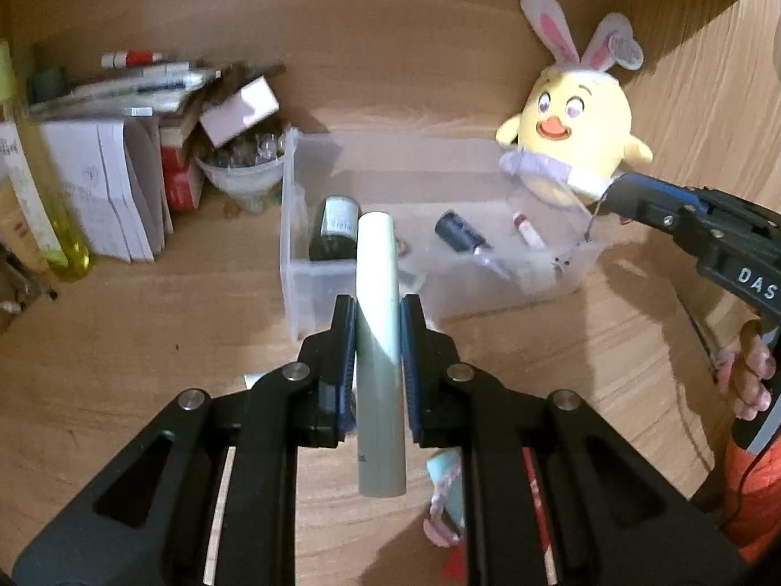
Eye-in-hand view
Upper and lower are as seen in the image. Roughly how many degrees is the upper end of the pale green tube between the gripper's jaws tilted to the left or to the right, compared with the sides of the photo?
1 degree left
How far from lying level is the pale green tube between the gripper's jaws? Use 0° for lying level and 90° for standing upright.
15 degrees
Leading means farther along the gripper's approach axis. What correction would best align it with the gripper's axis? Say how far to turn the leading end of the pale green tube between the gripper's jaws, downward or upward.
turn it 39 degrees down
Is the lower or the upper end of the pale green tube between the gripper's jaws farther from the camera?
upper
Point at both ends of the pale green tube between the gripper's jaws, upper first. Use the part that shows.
column 376, row 212 and column 382, row 498
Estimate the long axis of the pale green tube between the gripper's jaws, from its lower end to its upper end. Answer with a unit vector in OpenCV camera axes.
x=-0.03, y=-0.92, z=0.39
